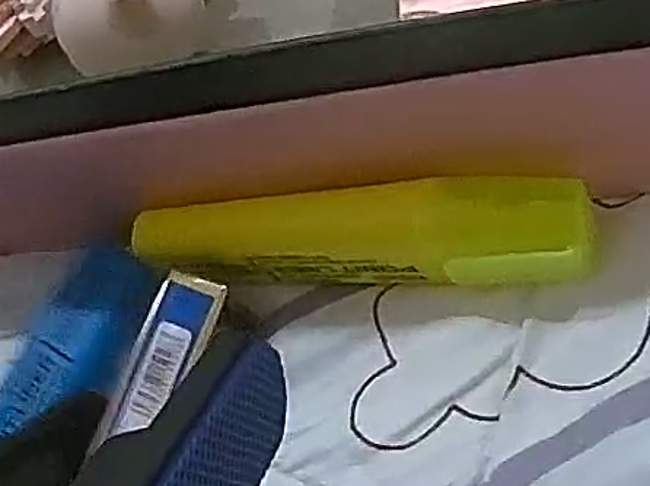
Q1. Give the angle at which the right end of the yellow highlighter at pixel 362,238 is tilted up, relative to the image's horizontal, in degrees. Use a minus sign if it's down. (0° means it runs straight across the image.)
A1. 3

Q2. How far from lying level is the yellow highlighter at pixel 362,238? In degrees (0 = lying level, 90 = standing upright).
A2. 0 deg.

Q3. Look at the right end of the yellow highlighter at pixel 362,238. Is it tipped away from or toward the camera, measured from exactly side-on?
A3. Toward the camera.

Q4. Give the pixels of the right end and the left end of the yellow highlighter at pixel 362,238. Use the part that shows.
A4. 595,224 and 131,246

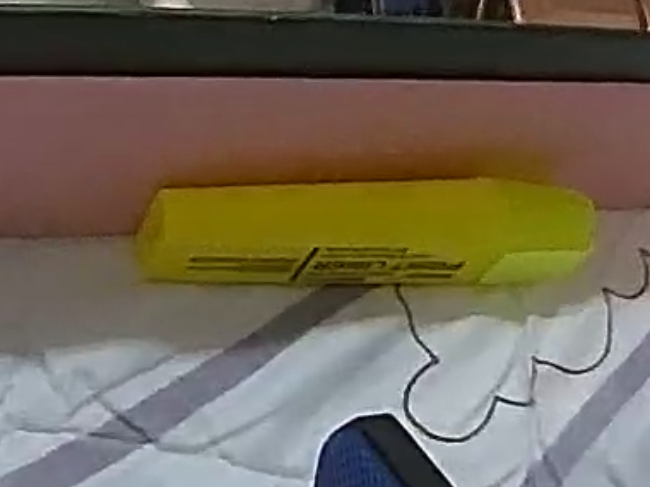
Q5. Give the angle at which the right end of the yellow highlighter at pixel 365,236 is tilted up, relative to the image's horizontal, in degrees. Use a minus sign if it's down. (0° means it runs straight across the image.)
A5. 1

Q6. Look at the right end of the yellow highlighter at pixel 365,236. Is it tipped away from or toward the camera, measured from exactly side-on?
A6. Away from the camera.

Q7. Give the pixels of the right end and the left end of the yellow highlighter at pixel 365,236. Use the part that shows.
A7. 596,231 and 132,237

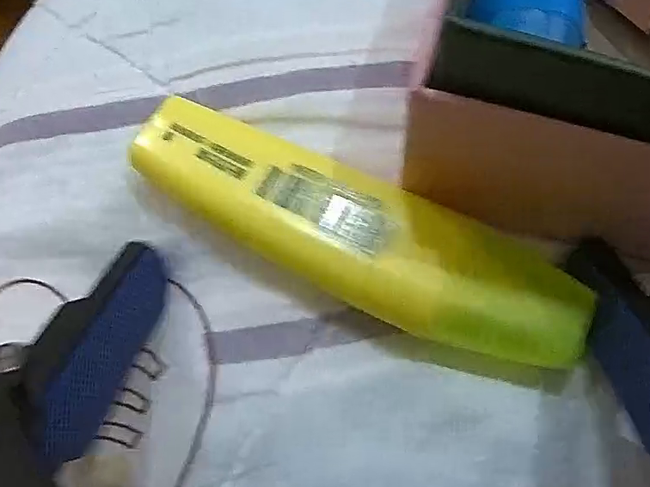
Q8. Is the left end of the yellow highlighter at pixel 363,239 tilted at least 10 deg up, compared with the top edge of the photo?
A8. Yes.

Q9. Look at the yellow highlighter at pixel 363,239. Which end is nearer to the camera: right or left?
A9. The right end.

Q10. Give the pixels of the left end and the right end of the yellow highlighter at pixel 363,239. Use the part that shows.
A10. 145,119 and 588,341

